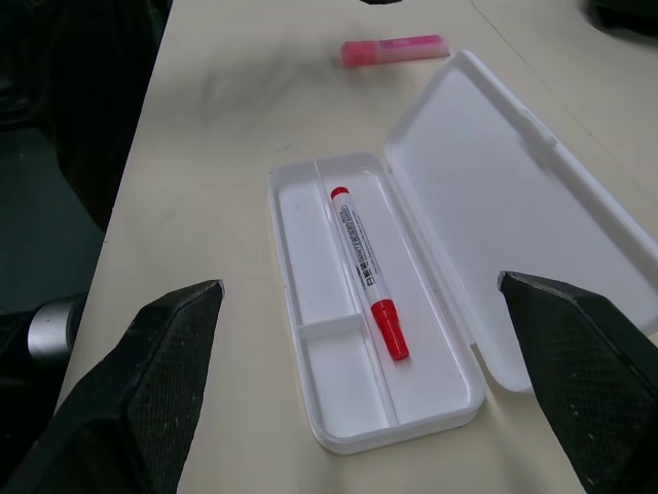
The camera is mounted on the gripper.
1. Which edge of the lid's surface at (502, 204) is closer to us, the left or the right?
the right edge
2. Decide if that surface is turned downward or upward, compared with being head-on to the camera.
upward
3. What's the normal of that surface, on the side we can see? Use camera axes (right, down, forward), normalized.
(-0.86, -0.16, -0.49)
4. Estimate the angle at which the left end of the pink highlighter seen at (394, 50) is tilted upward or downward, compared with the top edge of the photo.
5° downward
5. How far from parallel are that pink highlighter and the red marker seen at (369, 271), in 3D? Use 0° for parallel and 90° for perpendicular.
87°
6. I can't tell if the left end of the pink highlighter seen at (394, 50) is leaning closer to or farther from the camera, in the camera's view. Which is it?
closer to the camera
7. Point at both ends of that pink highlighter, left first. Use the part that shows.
(341, 55) and (449, 45)
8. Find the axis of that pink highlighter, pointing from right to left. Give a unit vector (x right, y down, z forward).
(-0.98, 0.14, -0.12)
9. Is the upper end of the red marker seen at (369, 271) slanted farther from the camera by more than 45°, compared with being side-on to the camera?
no
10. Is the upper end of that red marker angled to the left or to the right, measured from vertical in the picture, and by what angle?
20° to the left
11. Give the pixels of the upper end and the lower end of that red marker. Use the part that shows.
(337, 187) and (401, 359)
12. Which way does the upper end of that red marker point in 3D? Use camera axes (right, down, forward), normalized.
(-0.24, -0.77, 0.59)
